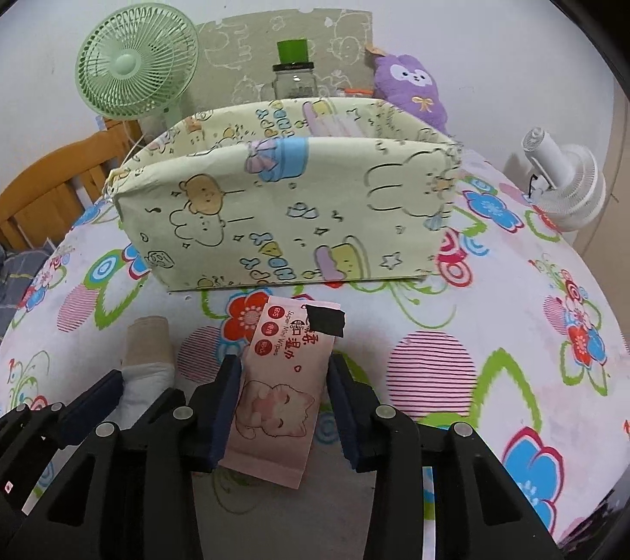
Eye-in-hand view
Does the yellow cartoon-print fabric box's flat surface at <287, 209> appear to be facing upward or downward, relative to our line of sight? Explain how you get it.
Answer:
Normal (right, down, forward): [0.06, 0.73, -0.68]
Result: down
